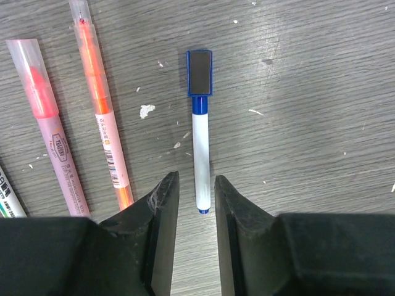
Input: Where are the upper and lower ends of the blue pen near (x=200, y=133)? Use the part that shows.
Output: (x=197, y=50) and (x=203, y=213)
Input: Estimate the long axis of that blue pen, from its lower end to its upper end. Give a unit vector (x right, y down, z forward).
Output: (-0.04, -0.87, -0.49)
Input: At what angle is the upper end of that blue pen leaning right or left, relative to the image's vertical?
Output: left by 2°
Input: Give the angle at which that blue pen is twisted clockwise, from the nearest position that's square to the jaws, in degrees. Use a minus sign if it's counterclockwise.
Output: -3
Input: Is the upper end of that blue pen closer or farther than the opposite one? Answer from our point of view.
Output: closer
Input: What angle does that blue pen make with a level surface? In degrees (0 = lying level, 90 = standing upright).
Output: 4°
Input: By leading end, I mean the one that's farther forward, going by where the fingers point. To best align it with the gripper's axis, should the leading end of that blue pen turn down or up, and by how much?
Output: turn it down by 69°
